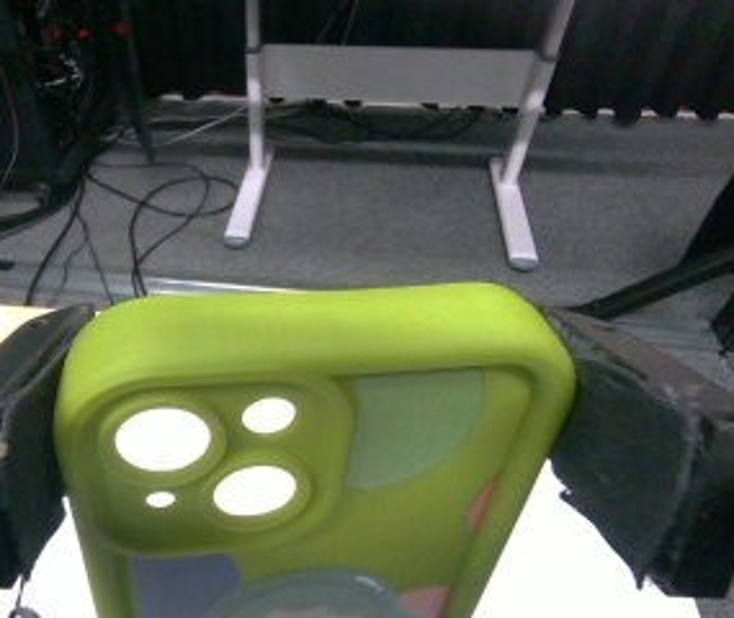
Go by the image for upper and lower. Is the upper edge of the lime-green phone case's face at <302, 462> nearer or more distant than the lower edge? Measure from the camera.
Nearer.
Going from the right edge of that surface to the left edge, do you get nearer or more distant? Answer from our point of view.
Nearer.
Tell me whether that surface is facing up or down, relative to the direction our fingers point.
Down.
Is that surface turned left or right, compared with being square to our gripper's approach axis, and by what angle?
Right by 7°.
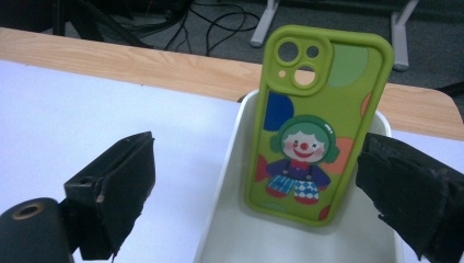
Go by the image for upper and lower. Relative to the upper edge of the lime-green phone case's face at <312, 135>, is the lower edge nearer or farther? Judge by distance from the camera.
Farther.
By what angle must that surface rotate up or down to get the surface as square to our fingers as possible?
Turn it up by 7°.
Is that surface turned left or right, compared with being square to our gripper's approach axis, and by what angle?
Left by 15°.
